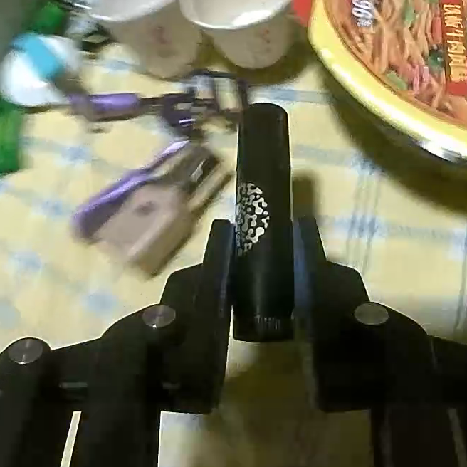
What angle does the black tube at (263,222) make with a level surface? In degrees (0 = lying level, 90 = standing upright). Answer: 8 deg.
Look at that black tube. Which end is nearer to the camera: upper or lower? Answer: The lower end.
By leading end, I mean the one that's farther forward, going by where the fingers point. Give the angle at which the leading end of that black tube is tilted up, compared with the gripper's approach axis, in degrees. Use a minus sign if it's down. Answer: 33
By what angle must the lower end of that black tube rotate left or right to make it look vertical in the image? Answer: 0 deg.
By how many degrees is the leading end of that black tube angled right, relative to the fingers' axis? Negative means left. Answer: 0
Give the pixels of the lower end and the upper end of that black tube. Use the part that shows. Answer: (263,342) and (263,102)
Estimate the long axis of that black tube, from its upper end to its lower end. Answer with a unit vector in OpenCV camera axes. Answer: x=-0.04, y=0.89, z=-0.45
